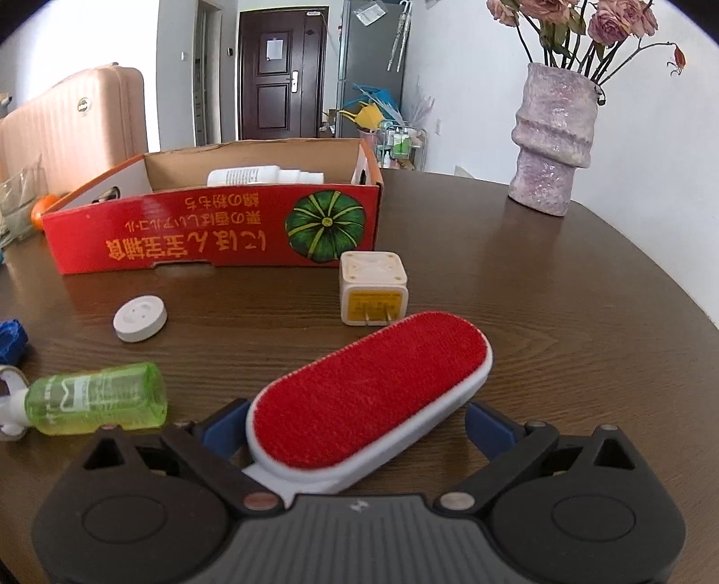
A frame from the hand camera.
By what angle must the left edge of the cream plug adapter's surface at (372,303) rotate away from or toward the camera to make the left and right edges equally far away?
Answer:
Turn it 6° away from the camera.
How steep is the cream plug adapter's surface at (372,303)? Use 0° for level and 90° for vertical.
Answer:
89°.
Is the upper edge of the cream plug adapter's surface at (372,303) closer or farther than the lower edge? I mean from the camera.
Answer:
Closer.
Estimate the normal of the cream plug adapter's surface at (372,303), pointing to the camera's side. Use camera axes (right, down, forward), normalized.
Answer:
[0.06, 0.56, -0.83]
